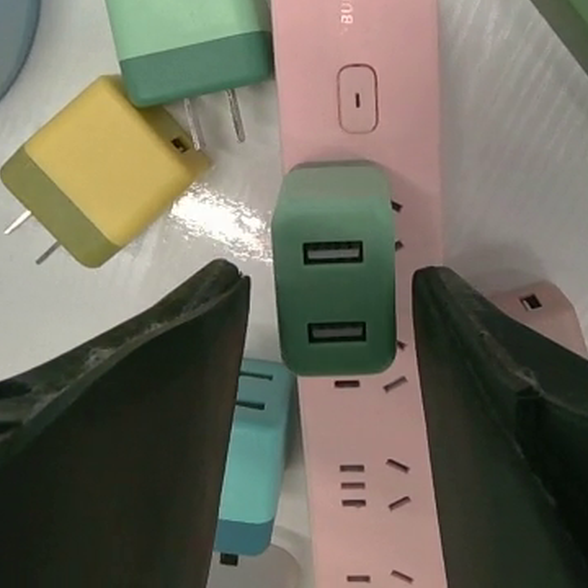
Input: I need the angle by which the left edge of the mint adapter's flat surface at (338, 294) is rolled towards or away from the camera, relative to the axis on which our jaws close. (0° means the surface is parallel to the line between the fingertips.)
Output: Away by 1 degree.
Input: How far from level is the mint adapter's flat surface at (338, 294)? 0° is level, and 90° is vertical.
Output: 2 degrees.
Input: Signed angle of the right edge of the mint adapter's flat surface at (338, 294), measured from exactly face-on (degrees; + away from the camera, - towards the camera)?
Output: -1
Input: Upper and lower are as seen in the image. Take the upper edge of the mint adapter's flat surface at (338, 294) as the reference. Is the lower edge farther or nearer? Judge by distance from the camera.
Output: Farther.
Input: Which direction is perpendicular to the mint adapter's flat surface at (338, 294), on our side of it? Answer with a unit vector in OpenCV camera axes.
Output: (-0.08, 0.36, -0.93)
